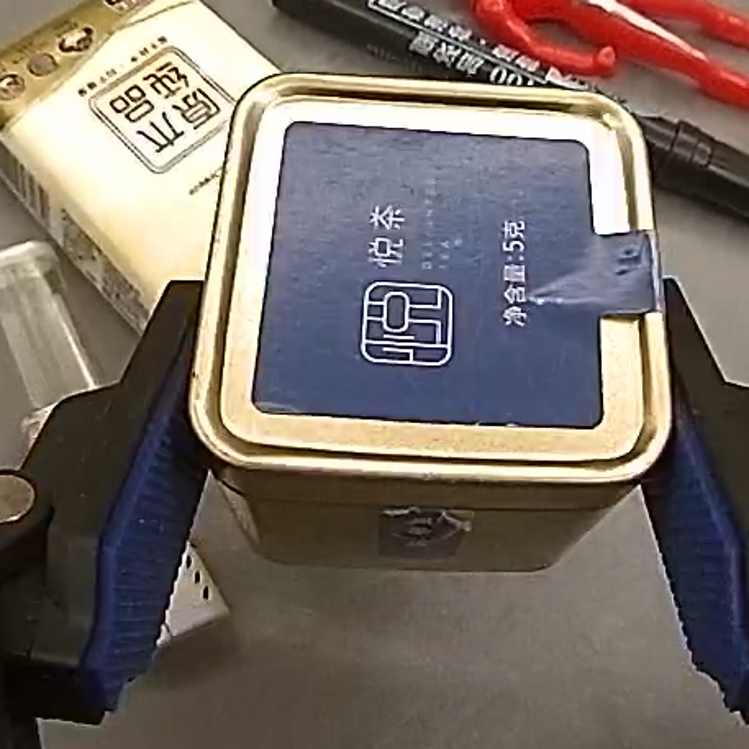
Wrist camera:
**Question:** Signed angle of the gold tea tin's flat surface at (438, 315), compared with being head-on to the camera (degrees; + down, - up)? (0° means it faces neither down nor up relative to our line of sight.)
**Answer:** -23

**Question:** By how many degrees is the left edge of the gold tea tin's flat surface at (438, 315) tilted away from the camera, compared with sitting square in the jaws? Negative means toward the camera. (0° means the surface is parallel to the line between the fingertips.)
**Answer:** -3

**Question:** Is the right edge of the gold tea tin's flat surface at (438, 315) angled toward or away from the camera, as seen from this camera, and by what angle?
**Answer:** 5 degrees away from the camera.

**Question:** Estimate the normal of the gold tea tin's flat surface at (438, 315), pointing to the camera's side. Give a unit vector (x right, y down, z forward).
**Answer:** [0.03, -0.34, -0.94]

